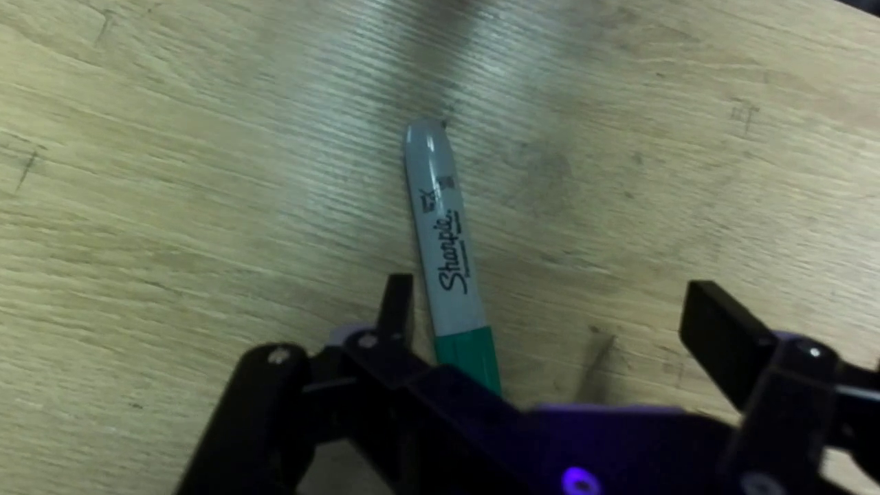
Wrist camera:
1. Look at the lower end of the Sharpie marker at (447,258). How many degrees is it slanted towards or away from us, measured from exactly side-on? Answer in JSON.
{"direction": "towards", "degrees": 6}
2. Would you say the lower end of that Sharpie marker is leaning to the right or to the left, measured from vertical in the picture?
Right
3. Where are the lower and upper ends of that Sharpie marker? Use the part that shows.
(475,399) and (419,120)
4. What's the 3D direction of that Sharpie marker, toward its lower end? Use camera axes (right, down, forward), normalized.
[0.19, 0.97, -0.12]
